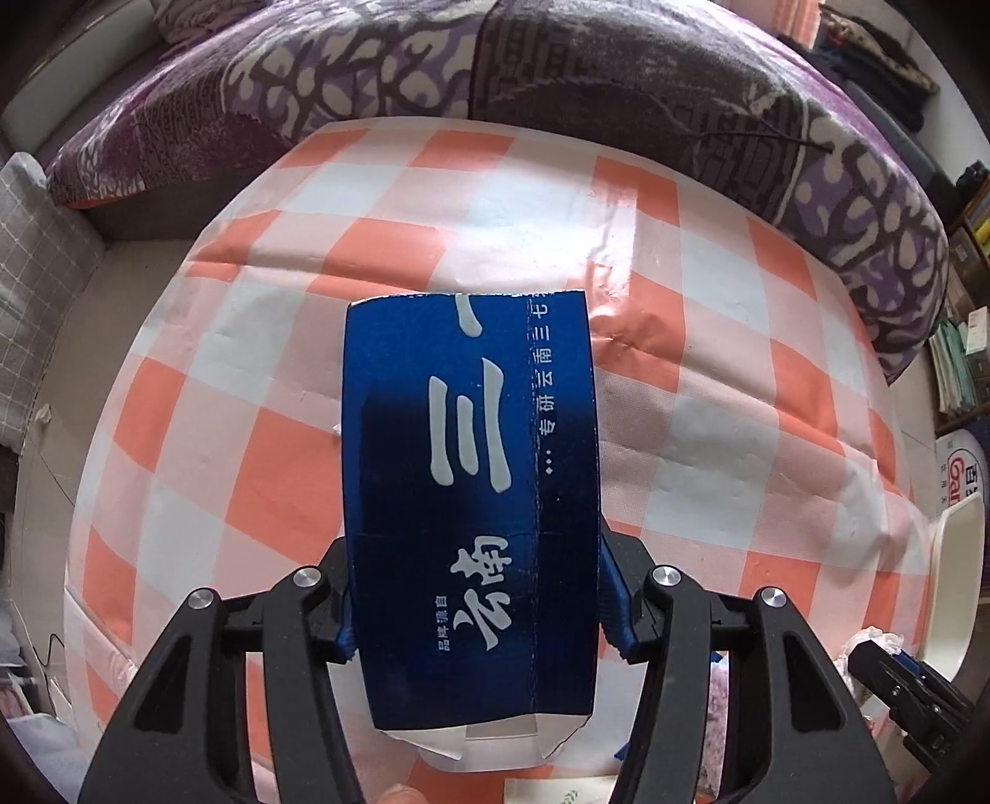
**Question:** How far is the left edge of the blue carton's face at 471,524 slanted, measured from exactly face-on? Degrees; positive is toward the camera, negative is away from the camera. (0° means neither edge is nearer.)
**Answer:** 6

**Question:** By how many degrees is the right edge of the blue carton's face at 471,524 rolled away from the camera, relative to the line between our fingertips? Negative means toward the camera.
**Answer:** 7

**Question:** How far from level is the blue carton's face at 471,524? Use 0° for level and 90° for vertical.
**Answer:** 11 degrees

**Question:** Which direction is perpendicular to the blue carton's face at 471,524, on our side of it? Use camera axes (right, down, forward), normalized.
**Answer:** (0.16, -0.16, -0.97)

